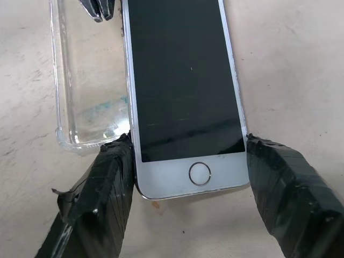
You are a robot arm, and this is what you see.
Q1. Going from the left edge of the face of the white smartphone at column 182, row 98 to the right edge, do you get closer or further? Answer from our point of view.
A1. Further.

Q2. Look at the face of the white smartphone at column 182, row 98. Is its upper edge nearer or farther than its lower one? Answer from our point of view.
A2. Farther.

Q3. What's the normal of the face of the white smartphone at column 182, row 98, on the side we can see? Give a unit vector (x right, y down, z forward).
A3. x=0.21, y=-0.23, z=-0.95

